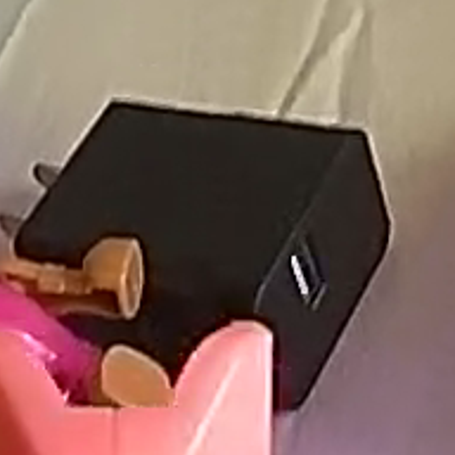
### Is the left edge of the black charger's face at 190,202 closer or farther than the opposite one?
farther

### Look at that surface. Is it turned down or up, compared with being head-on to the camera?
up

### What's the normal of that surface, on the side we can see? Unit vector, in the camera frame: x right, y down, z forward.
x=-0.28, y=-0.68, z=-0.67

